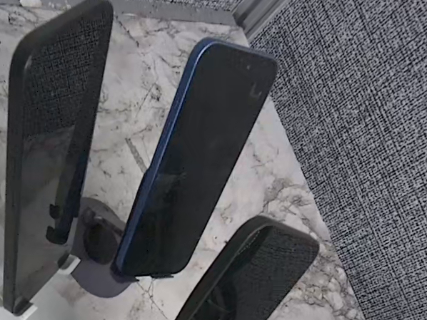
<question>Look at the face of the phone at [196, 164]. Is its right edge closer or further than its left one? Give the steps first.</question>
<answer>Normal (right, down, forward): (0.62, 0.44, -0.65)
Result: further</answer>
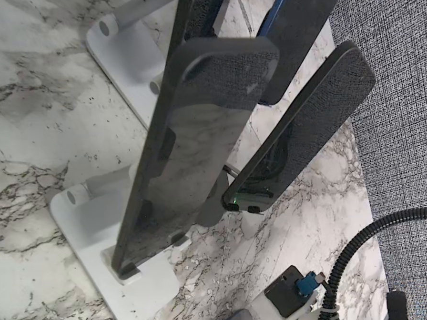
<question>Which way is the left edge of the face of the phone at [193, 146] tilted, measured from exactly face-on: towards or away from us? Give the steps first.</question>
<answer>Normal (right, down, forward): (0.67, 0.66, -0.35)
Result: towards us</answer>
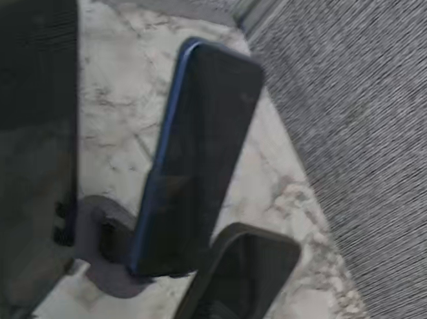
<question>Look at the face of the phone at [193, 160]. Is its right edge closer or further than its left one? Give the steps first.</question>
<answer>Normal (right, down, forward): (0.61, 0.43, -0.67)
Result: further</answer>
